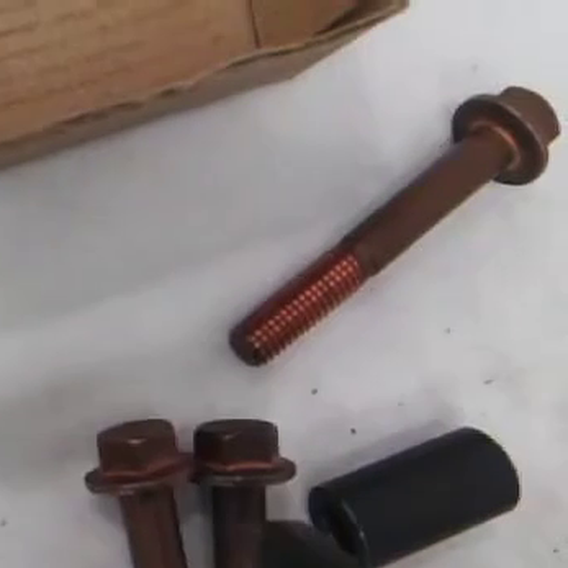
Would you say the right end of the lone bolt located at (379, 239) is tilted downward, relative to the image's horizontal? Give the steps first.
Ends: right (545, 100); left (238, 356)
Result: no

